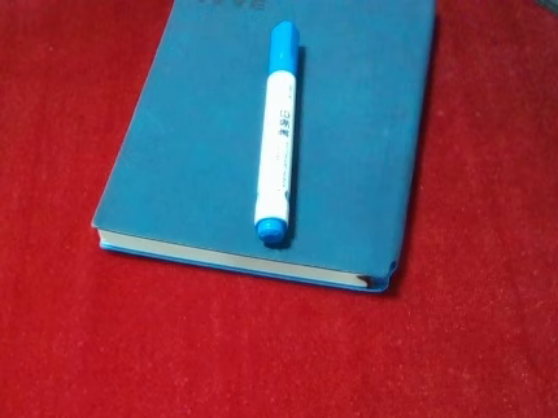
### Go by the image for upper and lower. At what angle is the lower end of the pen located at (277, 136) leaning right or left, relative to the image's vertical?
Left by 4°.

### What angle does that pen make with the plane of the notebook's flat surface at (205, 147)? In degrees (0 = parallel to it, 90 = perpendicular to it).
1°.

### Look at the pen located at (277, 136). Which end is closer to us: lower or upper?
Lower.

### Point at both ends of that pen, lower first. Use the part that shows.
(269, 243) and (286, 21)

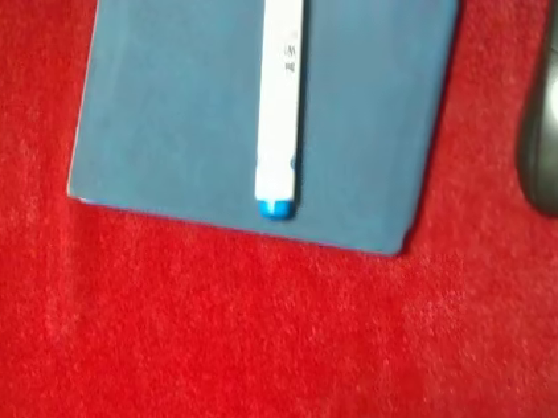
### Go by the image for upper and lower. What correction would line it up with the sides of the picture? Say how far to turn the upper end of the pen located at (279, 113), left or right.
Turn it left by 3°.

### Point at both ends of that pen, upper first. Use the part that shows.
(285, 0) and (273, 218)

